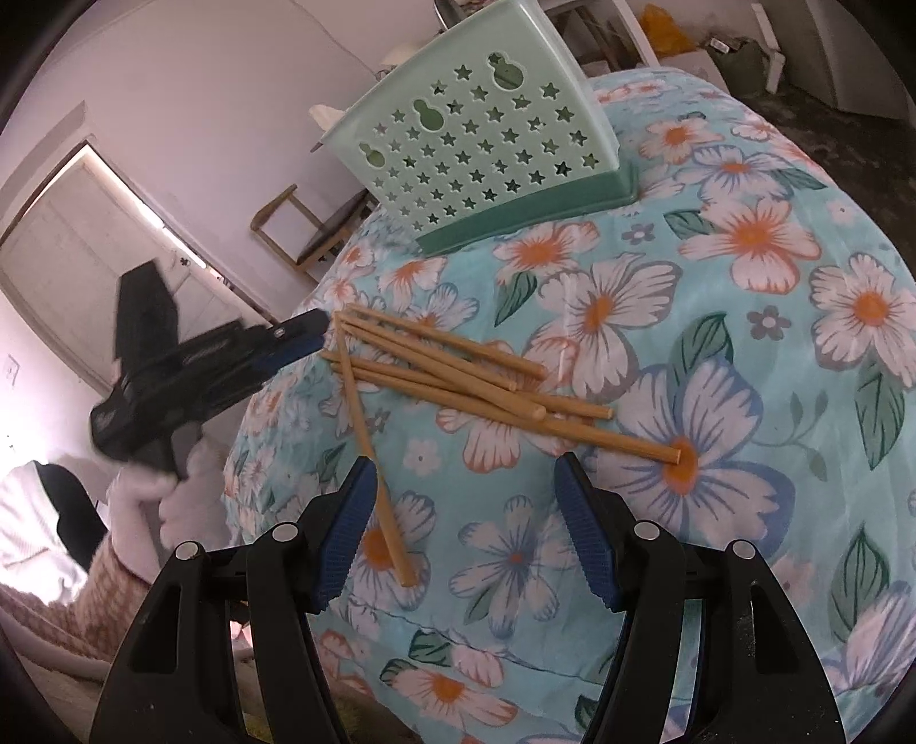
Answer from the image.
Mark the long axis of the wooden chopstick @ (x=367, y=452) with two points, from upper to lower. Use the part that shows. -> (x=334, y=313) and (x=412, y=586)
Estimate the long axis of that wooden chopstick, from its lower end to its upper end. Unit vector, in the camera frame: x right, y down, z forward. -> [-0.38, -0.53, 0.76]
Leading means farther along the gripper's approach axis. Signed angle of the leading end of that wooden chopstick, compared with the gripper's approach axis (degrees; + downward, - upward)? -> -21
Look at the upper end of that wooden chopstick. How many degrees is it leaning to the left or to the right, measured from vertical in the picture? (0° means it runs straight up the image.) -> left by 16 degrees
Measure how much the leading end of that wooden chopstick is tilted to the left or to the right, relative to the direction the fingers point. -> left by 25 degrees
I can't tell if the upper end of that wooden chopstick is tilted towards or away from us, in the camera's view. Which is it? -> away
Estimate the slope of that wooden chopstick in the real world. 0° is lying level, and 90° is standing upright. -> 2 degrees
